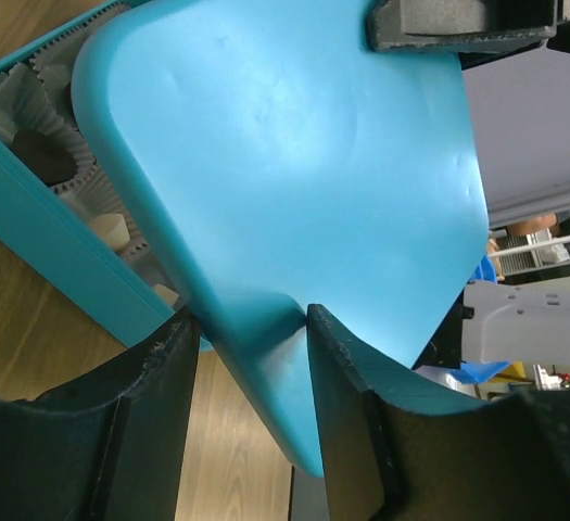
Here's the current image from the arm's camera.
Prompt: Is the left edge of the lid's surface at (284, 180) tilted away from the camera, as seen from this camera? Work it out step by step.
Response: Normal (right, down, forward): x=0.67, y=0.03, z=-0.74
Result: No

